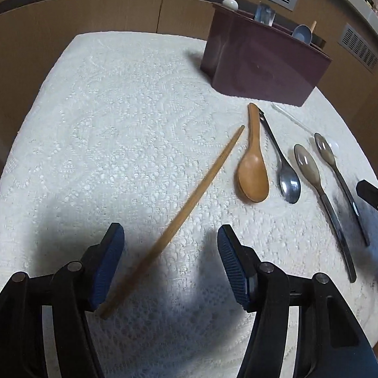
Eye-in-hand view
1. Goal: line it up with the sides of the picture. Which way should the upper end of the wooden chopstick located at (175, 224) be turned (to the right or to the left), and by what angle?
turn it 37 deg to the left
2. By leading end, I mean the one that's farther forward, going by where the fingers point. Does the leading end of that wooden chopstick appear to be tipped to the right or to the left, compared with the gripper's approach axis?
to the right
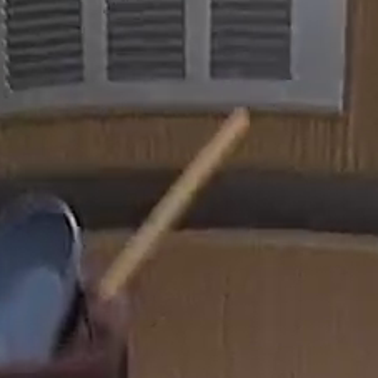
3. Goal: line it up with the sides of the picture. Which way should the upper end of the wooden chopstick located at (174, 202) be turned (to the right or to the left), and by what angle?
turn it 38 deg to the left
